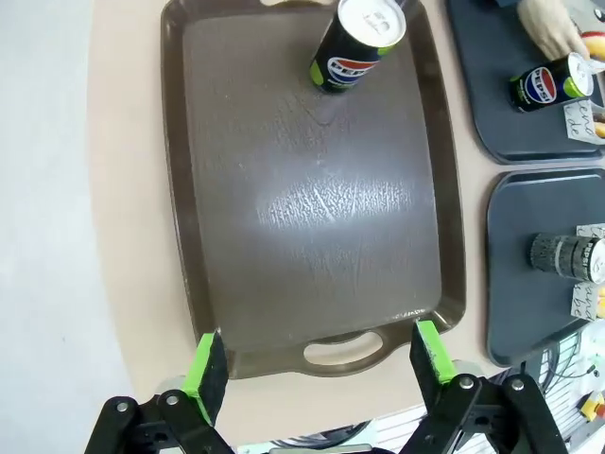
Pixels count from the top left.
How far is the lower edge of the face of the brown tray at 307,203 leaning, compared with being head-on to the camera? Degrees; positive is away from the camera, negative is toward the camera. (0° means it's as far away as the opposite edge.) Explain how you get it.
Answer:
Normal (right, down, forward): x=0.17, y=0.07, z=-0.98
Result: 0
